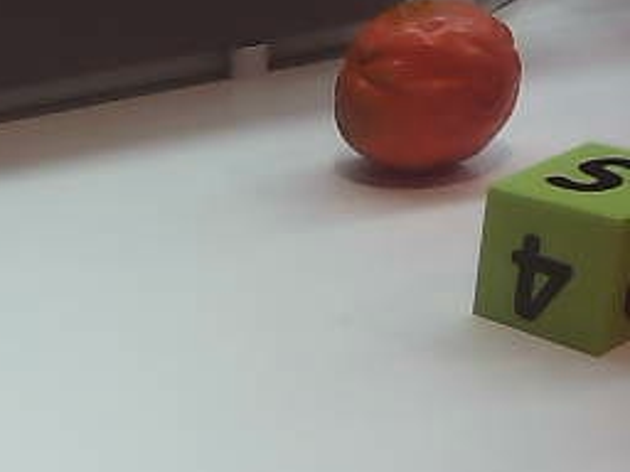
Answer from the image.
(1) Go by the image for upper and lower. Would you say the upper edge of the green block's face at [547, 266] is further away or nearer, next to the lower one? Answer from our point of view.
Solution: nearer
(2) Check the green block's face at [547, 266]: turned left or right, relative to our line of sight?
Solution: left
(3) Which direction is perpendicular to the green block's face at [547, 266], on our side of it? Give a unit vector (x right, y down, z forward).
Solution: x=-0.69, y=0.26, z=-0.68
